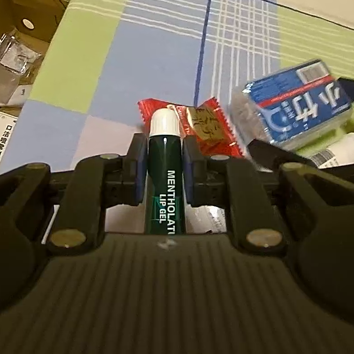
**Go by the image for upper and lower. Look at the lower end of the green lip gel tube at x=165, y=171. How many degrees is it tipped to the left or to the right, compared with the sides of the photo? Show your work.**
Ends: lower x=166, y=235; upper x=165, y=107
Result: To the right by 1 degree.

